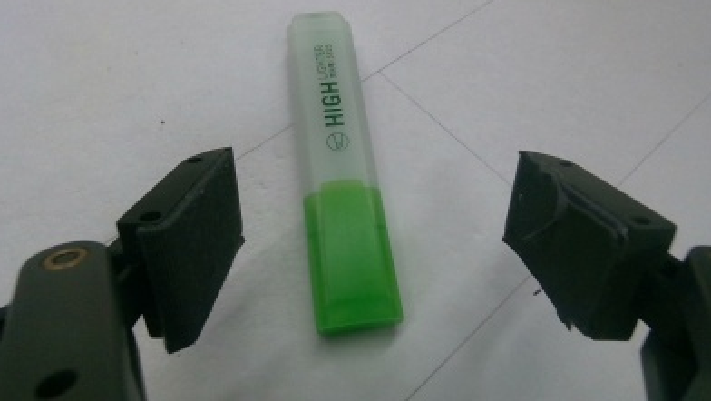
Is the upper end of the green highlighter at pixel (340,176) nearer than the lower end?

nope

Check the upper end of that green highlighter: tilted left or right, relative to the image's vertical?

left

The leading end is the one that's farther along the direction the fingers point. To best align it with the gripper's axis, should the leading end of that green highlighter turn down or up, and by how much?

turn it 49 deg down

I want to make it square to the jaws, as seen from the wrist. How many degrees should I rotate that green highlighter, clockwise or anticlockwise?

turn it 11 deg clockwise

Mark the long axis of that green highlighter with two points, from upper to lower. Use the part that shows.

(313,12) and (365,329)

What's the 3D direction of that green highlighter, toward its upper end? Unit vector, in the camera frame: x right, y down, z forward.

(-0.16, -0.89, 0.42)

